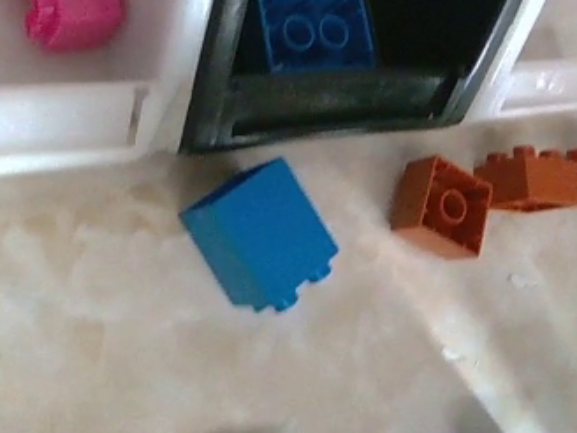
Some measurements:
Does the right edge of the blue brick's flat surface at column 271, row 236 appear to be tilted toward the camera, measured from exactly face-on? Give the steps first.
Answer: Normal (right, down, forward): [0.45, -0.11, -0.89]
Result: No.
